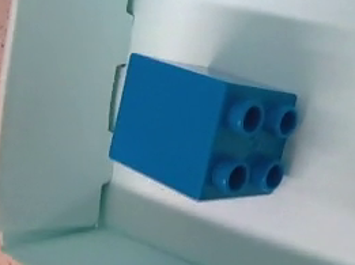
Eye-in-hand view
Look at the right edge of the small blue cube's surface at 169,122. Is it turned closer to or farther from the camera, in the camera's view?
Closer.
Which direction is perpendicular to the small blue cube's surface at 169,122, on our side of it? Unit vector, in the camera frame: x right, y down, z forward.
(-0.72, -0.04, -0.70)
